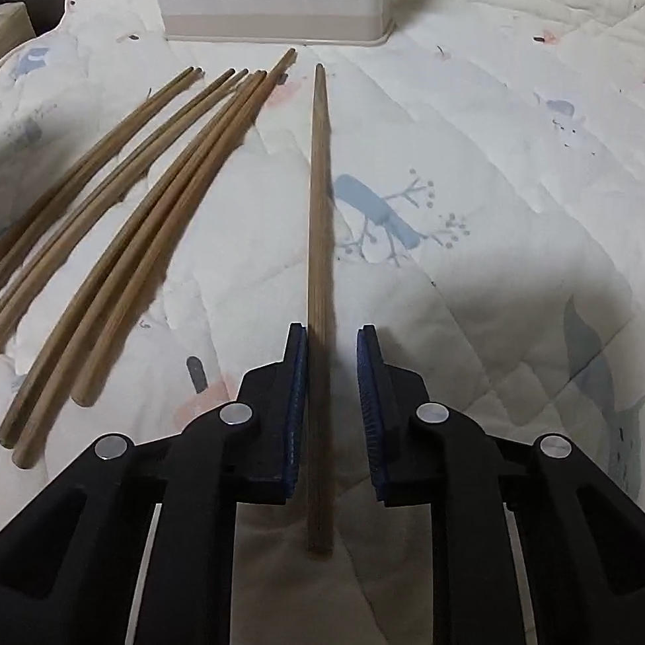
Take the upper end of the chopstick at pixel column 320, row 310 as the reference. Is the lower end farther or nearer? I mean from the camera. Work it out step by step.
Ends: lower column 320, row 554; upper column 321, row 63
Axis, upper to lower (right, down, forward): (0.00, 0.90, -0.43)
Result: Nearer
